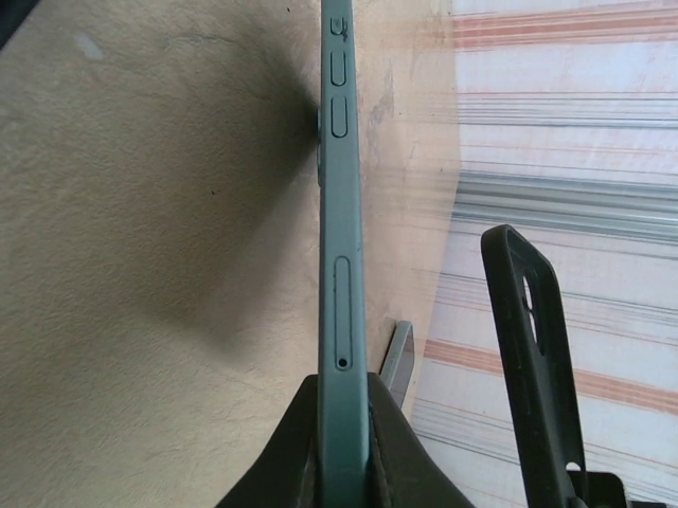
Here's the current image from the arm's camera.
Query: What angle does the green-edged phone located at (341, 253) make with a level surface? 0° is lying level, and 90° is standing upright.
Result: 16 deg.
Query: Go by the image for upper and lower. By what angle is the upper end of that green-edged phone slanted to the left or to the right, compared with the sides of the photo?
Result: Left by 1 deg.
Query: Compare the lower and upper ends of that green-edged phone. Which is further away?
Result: Upper.
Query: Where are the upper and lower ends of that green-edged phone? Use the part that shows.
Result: (336, 0) and (346, 507)
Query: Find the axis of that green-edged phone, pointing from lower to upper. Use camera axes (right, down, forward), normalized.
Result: [-0.01, -0.94, 0.35]
